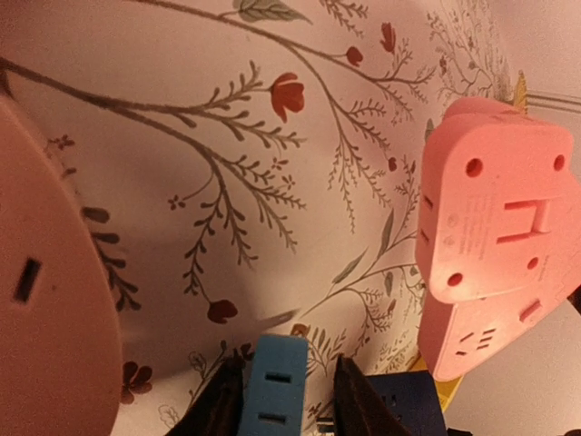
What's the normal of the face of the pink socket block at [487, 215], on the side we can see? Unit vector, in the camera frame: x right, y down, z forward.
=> (0.01, 0.49, -0.87)
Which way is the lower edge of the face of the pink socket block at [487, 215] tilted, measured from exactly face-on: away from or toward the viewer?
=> Away.
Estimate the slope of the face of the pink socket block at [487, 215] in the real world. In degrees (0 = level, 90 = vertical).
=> 43 deg.
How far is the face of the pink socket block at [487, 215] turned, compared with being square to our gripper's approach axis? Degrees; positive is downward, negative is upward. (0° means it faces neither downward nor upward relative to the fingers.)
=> 3
